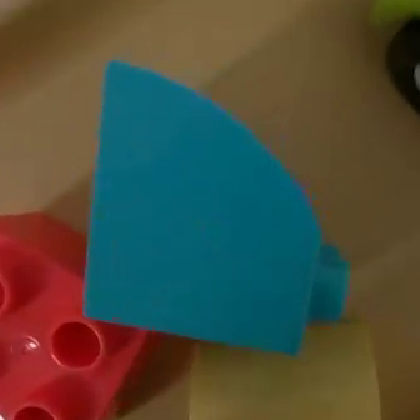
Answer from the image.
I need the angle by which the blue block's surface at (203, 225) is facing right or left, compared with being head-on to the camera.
9 degrees left
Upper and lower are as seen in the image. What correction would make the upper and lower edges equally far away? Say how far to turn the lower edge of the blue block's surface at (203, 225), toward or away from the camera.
Turn it 2 degrees toward the camera
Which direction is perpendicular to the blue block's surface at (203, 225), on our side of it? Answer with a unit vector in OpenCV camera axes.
x=-0.14, y=0.01, z=-0.99
